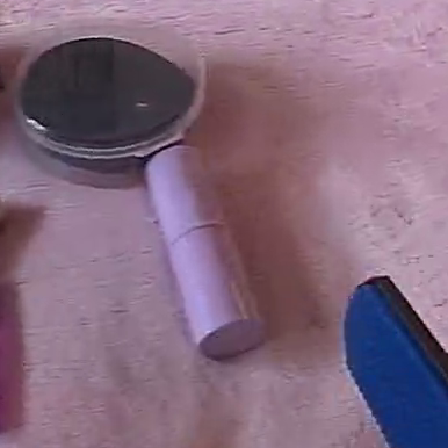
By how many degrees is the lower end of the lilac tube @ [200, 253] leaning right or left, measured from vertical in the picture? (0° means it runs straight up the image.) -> Right by 20°
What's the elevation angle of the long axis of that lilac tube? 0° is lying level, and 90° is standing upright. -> 1°
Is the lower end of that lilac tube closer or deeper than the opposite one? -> Closer
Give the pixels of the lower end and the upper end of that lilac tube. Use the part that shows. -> [237, 354] and [162, 151]
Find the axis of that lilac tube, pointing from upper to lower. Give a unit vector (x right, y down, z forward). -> (0.32, 0.76, -0.56)
